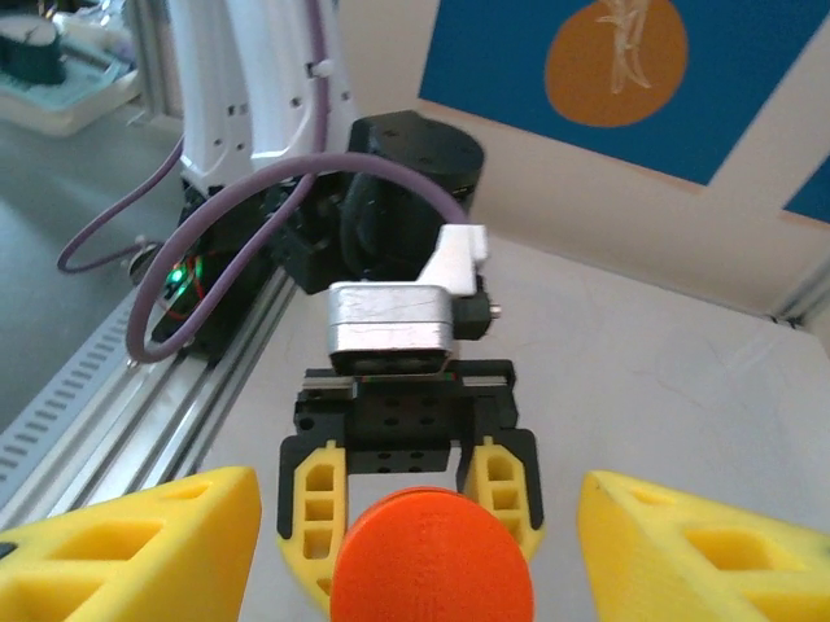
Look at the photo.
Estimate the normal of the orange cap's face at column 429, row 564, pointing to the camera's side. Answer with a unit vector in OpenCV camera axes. [0.05, -0.33, -0.94]
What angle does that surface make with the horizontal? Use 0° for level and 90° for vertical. 26 deg
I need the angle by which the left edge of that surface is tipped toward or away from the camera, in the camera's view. toward the camera by 5 deg
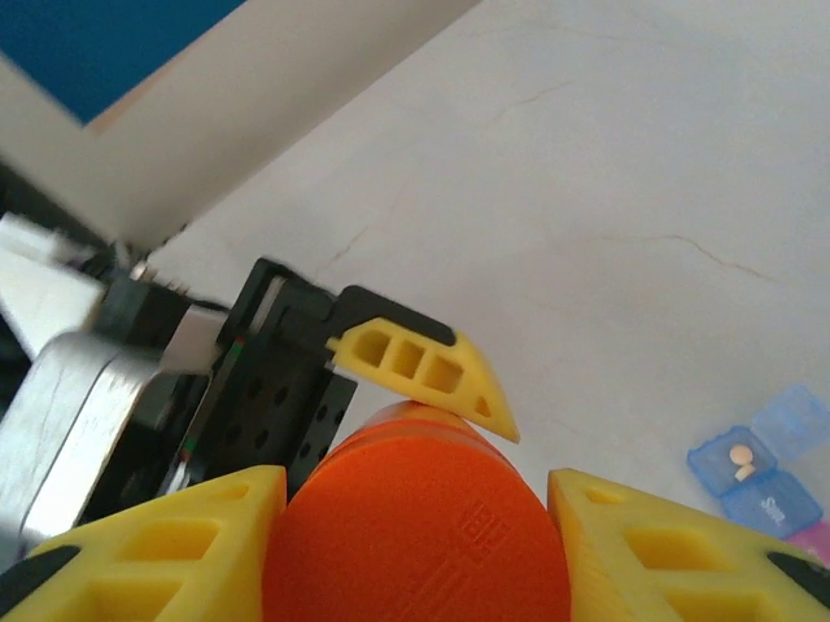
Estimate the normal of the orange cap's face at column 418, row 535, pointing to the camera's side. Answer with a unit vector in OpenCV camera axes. [0.01, -0.19, -0.98]
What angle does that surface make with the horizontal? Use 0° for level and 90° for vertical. 28 deg
